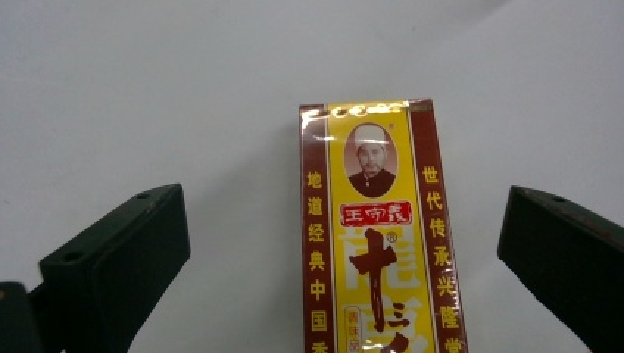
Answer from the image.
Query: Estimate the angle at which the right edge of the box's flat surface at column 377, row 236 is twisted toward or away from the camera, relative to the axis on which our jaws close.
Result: Toward the camera by 3°.
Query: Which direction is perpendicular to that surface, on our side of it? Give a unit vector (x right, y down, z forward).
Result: [-0.06, -0.29, -0.95]
